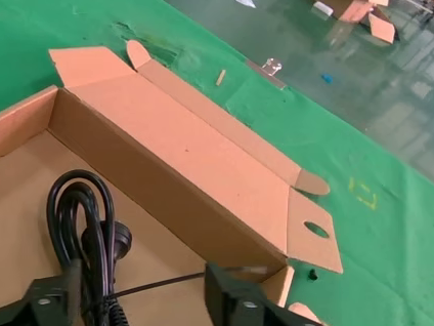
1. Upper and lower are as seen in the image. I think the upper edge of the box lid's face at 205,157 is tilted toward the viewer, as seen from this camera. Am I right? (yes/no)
no
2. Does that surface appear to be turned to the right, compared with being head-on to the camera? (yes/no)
yes
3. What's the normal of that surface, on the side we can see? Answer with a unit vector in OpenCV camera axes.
[0.58, -0.75, -0.32]
